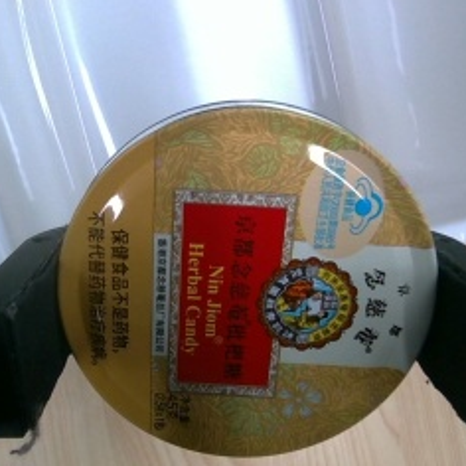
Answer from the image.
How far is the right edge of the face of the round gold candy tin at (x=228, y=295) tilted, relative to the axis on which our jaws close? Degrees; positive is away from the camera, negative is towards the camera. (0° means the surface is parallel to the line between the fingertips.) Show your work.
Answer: Normal (right, down, forward): [0.07, 0.24, -0.97]
Line between the fingertips: [1.00, 0.00, 0.08]
Result: 0
